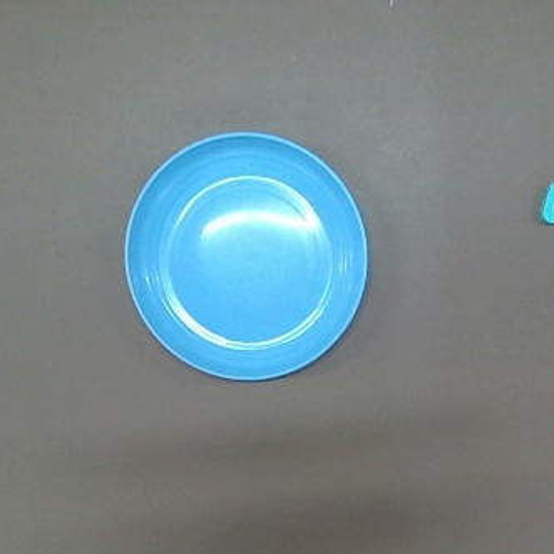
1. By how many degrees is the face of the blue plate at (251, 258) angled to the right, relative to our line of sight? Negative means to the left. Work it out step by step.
Normal (right, down, forward): x=-0.02, y=-0.01, z=-1.00
Result: -3
